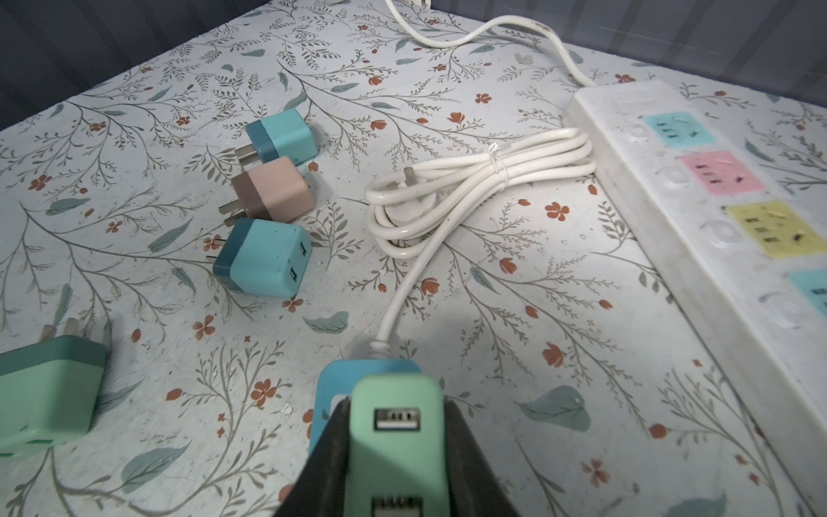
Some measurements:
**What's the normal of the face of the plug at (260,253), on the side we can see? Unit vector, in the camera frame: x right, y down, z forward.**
x=0.04, y=-0.51, z=-0.86

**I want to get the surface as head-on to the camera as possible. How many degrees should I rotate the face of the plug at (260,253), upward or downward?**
Turn it 34 degrees down

